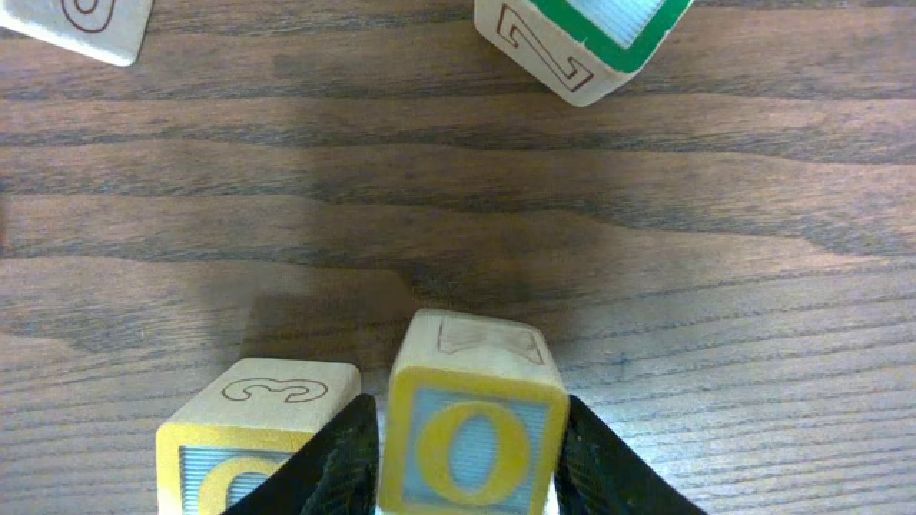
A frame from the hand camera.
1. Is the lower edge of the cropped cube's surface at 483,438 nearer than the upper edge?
No
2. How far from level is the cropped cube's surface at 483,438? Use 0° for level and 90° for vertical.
5 degrees
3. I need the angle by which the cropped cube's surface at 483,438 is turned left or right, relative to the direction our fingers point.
1 degree left
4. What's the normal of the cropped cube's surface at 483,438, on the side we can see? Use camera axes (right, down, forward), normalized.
[-0.02, 0.08, -1.00]
